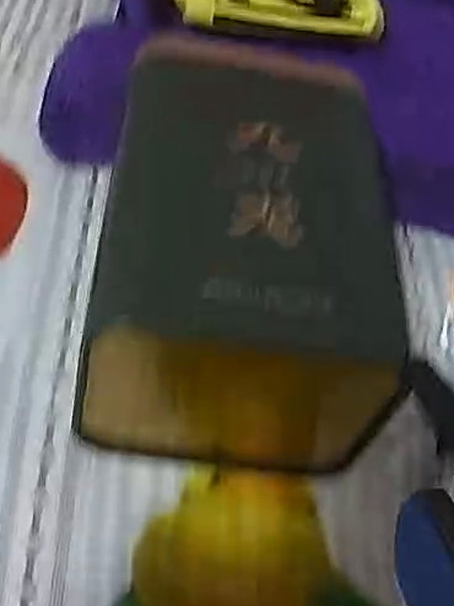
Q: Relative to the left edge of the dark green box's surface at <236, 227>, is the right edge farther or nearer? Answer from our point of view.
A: Farther
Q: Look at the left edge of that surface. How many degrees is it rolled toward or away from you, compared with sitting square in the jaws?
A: 9° toward
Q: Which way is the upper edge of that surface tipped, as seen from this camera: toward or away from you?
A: Away
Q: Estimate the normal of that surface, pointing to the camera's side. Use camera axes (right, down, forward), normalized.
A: (0.21, -0.60, -0.78)
